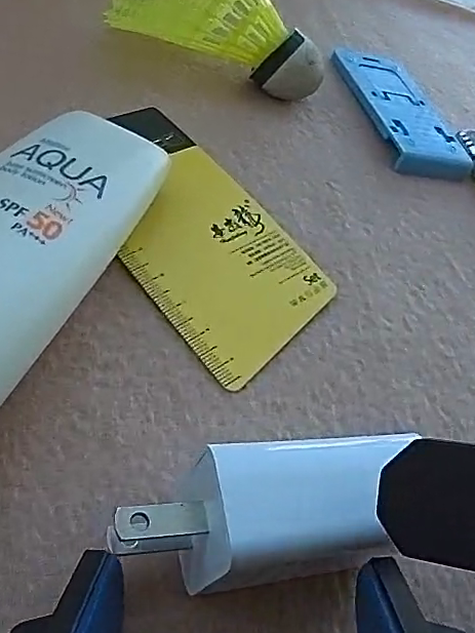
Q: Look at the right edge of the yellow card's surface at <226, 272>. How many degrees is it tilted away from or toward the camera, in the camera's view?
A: away from the camera by 19°
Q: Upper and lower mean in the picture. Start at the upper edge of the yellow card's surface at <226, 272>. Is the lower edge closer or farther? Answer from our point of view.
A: closer
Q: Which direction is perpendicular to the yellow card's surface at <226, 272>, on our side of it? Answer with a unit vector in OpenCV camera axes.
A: [0.28, -0.53, -0.80]
